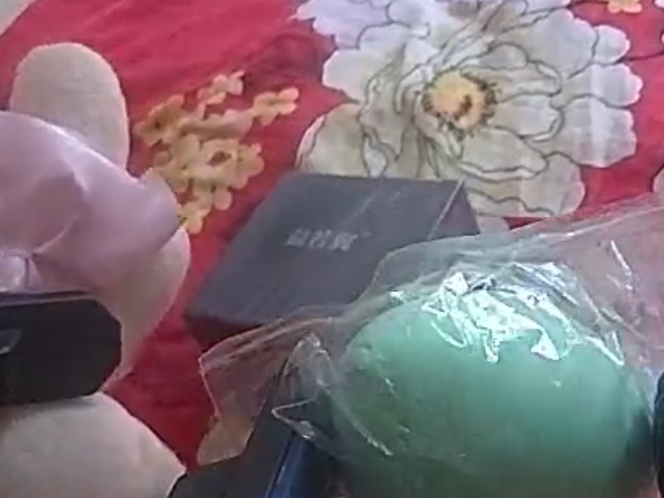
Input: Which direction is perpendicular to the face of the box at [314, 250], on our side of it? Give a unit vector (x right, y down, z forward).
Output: (-0.35, -0.71, -0.61)
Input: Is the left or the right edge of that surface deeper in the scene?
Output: the left edge
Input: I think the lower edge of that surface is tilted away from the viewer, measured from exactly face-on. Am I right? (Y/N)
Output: N
